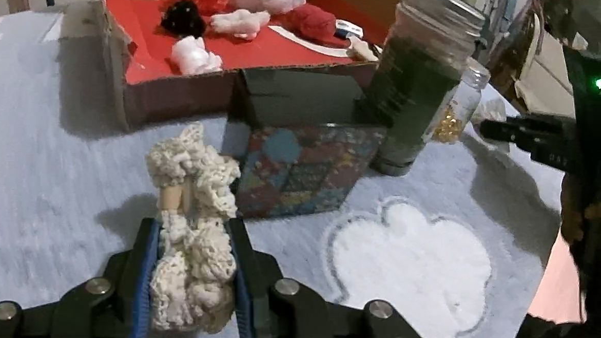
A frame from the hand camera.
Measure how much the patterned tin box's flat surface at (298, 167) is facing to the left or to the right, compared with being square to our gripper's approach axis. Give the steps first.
Normal (right, down, forward): x=0.36, y=0.74, z=-0.57
Fingers: x=-0.33, y=-0.33, z=0.88
Result: 8° right
